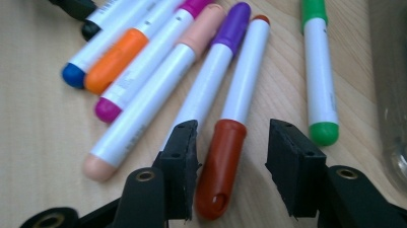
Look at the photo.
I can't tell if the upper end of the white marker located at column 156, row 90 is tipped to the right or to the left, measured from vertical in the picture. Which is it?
To the right.
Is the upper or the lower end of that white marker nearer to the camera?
The lower end.
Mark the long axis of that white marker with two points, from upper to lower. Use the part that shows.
column 220, row 6 and column 90, row 178
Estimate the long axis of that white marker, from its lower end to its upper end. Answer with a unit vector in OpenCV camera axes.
x=0.48, y=-0.78, z=0.40
